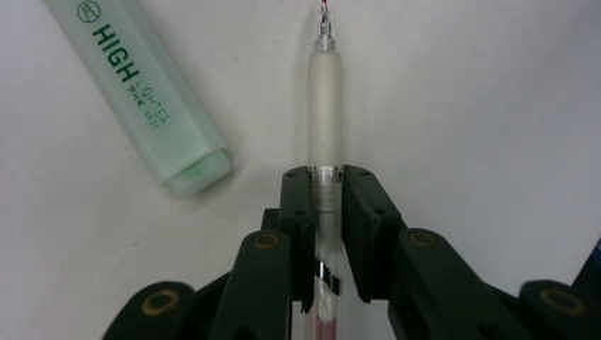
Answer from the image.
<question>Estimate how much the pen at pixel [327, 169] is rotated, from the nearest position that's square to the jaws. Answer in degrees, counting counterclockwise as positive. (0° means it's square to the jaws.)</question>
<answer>1</answer>
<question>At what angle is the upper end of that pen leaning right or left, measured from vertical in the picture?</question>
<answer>Left by 2°</answer>
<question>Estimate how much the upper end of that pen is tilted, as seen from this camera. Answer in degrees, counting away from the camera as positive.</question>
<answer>6</answer>
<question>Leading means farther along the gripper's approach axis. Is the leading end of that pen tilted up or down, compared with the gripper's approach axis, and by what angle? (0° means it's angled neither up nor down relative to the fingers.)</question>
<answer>Up by 68°</answer>
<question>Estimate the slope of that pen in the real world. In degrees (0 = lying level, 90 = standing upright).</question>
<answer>3°</answer>
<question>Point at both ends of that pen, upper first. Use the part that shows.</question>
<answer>[322, 0] and [331, 339]</answer>
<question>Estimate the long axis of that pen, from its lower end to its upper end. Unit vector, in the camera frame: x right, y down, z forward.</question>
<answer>[-0.02, -1.00, 0.08]</answer>
